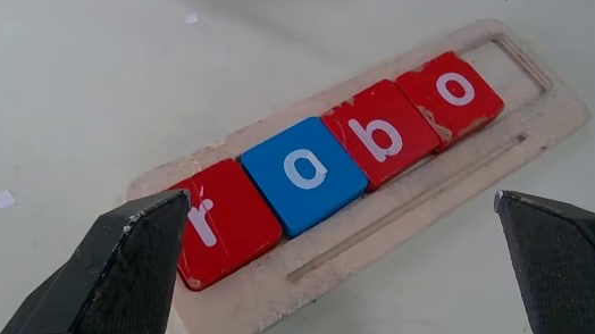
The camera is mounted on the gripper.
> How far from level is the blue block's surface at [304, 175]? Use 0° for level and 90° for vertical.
3 degrees.
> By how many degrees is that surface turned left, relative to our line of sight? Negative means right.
-8
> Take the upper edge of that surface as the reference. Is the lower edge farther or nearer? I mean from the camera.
Nearer.
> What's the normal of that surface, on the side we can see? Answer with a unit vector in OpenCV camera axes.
x=0.11, y=-0.44, z=-0.89
